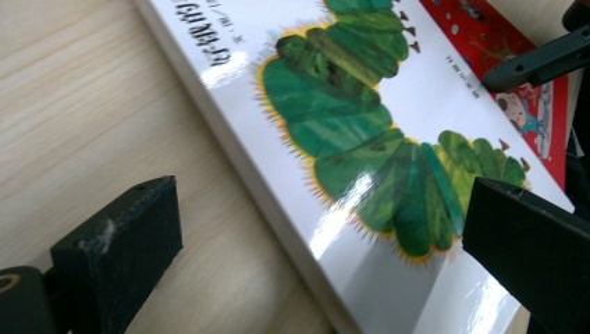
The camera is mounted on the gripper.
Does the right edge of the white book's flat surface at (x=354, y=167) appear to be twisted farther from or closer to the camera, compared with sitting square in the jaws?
Farther from the camera.
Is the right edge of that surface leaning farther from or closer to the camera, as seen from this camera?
Farther from the camera.
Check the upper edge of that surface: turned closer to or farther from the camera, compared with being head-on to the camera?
Farther from the camera.
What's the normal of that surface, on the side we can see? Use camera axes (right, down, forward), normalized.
x=0.34, y=-0.34, z=-0.88
